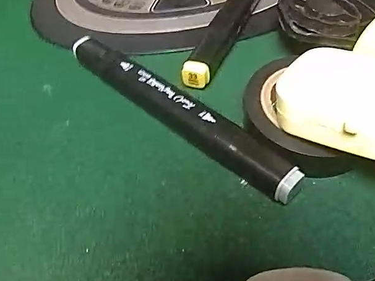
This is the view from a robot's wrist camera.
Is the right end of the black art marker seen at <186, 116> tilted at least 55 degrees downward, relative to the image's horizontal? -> No.
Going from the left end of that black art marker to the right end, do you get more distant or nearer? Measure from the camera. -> Nearer.
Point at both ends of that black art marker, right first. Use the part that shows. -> <297, 193> and <74, 43>
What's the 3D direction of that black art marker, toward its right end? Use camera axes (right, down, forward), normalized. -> [0.71, 0.51, -0.49]
